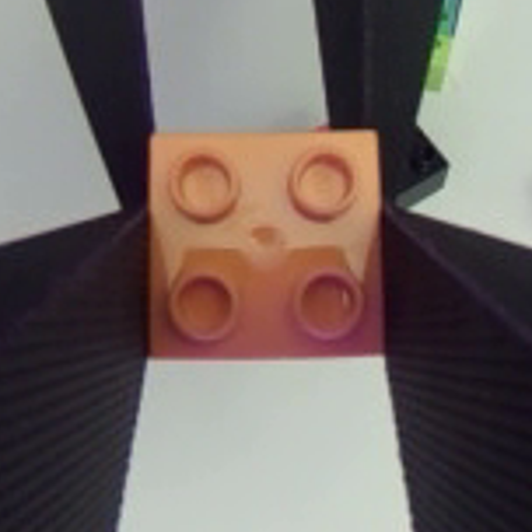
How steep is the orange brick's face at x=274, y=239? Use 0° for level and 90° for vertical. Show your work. Normal (right, down, forward): [0.00, 0.01, -1.00]
Up: [-0.04, -0.38, -0.92]
Result: 23 deg
